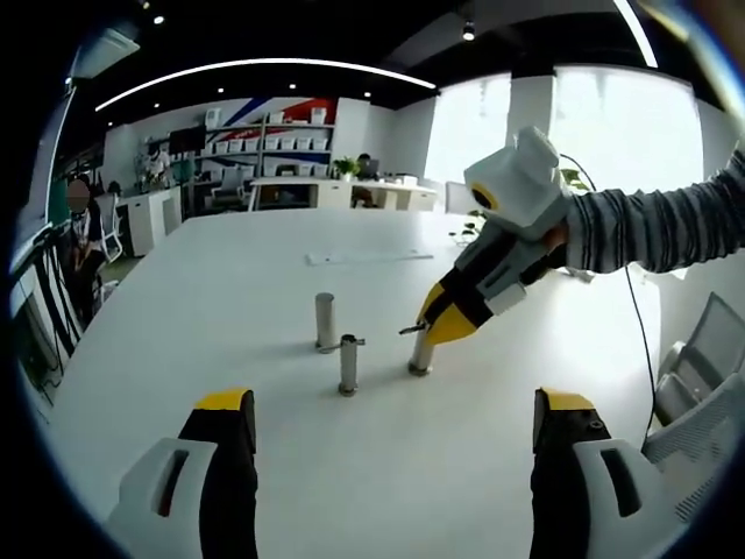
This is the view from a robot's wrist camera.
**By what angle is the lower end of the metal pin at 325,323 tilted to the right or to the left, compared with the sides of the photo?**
2° to the right

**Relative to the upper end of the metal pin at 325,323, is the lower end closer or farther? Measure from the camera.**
farther

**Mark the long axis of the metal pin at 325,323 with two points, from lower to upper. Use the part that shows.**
326,353 and 324,292

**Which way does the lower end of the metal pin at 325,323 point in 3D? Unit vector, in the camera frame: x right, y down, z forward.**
[-0.09, 0.90, 0.42]

